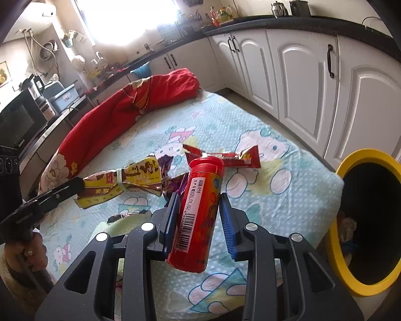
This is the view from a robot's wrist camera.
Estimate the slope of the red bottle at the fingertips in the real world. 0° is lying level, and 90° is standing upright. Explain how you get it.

Ends: upper (210, 155); lower (185, 271)
Axis, lower to upper (right, down, forward): x=0.20, y=-0.84, z=0.51
Up: x=-0.34, y=-0.62, z=-0.70
Result: 6°

